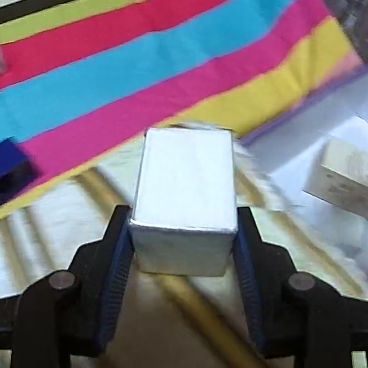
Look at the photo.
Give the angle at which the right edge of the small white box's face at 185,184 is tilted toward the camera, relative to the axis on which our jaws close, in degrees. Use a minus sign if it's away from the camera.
-4
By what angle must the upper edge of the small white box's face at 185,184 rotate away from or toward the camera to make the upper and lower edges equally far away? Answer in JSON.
{"turn": "toward", "degrees": 28}
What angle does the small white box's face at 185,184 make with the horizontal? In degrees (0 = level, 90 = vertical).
5 deg
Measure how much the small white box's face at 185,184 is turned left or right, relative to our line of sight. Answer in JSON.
{"direction": "right", "degrees": 6}
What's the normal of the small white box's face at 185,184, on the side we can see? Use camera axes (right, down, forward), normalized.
(0.08, -0.47, -0.88)
